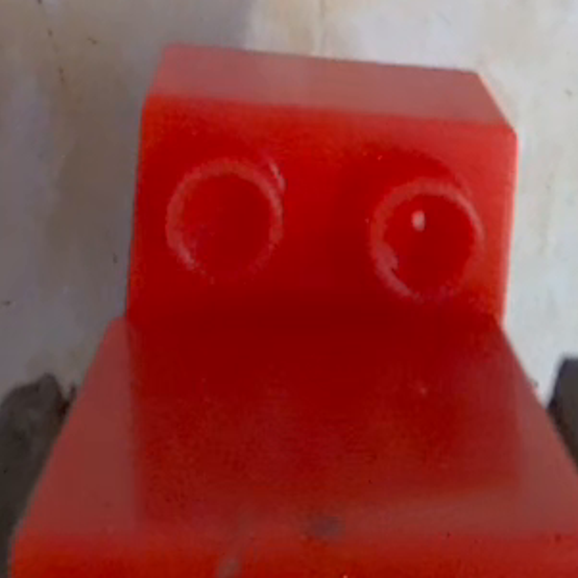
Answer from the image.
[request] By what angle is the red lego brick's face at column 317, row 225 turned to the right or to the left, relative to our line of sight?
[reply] Right by 4 degrees.
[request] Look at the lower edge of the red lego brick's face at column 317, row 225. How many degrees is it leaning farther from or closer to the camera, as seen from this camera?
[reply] Farther by 6 degrees.
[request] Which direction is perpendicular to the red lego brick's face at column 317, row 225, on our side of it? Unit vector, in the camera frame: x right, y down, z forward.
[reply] (0.04, 0.14, -0.99)
